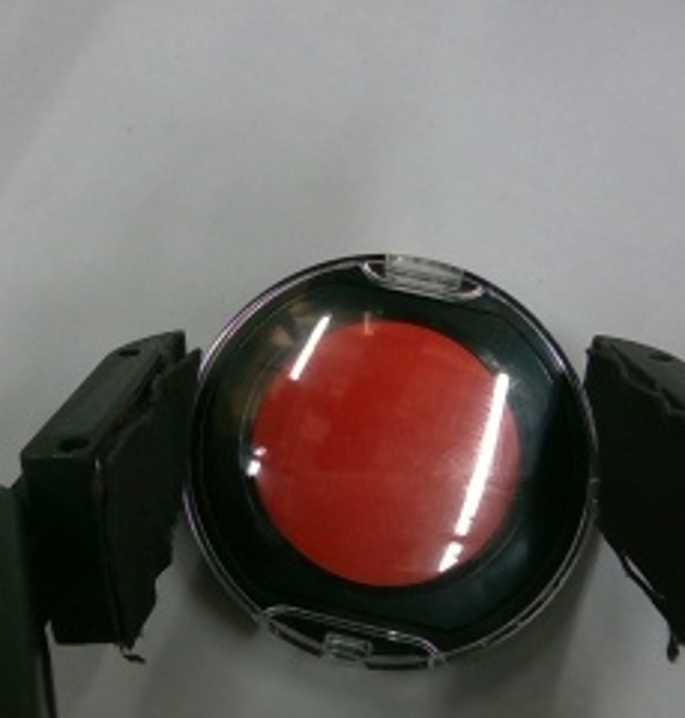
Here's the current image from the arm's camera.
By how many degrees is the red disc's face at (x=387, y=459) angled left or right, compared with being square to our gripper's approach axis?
Right by 2 deg
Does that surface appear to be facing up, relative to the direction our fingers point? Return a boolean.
True
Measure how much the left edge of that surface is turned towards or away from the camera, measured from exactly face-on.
Towards by 7 deg
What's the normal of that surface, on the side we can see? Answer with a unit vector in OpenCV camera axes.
(0.05, -0.28, -0.96)
